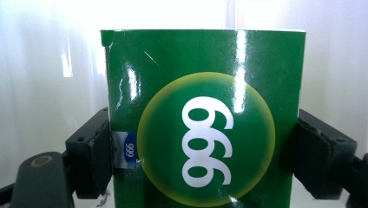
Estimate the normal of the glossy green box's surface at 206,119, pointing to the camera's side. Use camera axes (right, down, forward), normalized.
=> (0.01, 0.15, -0.99)
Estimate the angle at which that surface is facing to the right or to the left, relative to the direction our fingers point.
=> 0°
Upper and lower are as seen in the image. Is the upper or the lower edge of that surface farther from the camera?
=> Lower
